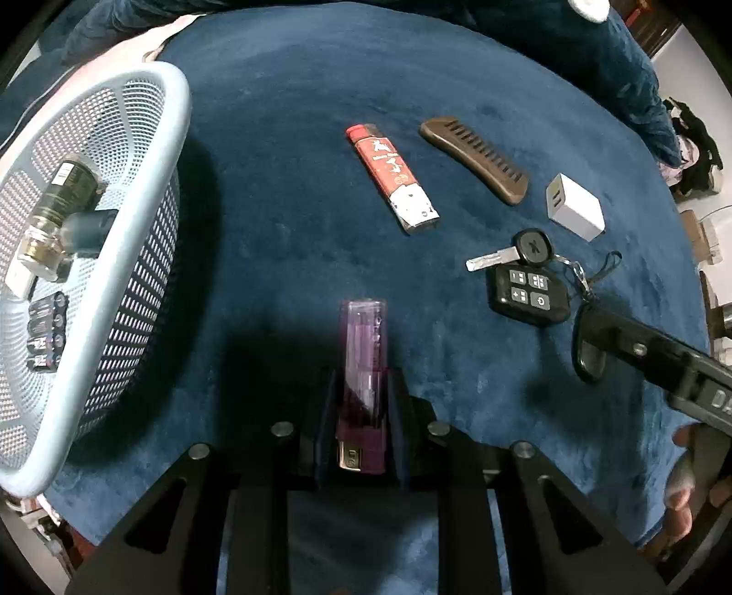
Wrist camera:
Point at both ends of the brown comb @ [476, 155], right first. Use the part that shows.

[523, 198] and [426, 117]

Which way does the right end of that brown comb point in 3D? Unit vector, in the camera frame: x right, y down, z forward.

x=0.70, y=0.71, z=-0.12

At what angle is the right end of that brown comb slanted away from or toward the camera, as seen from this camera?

toward by 10 deg

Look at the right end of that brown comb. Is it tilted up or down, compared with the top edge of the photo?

down

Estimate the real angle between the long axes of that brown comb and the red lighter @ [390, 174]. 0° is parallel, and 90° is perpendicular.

18 deg

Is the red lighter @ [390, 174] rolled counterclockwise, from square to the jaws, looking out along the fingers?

yes

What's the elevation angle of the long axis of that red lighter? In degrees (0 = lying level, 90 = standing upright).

4 deg

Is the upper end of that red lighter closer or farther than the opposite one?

farther

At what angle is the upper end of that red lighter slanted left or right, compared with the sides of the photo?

left by 33 deg

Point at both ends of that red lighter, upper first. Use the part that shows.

[355, 123] and [423, 227]

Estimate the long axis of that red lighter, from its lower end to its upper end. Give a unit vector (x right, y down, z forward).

x=-0.43, y=-0.89, z=0.15

